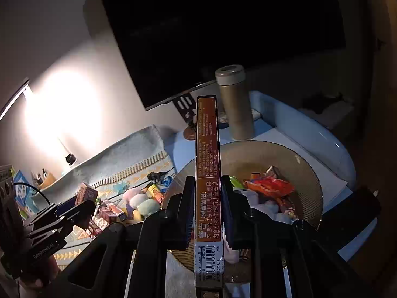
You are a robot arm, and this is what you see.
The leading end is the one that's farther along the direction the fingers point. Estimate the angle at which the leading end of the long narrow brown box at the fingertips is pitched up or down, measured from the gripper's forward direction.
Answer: 43° up
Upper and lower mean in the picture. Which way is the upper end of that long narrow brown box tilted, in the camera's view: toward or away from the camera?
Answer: Away
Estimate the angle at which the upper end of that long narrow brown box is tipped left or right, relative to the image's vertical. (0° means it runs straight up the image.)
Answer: 1° left
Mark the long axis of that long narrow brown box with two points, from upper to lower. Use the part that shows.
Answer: 207,95 and 209,297
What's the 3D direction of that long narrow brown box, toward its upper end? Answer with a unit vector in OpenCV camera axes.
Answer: (0.02, -0.88, 0.47)
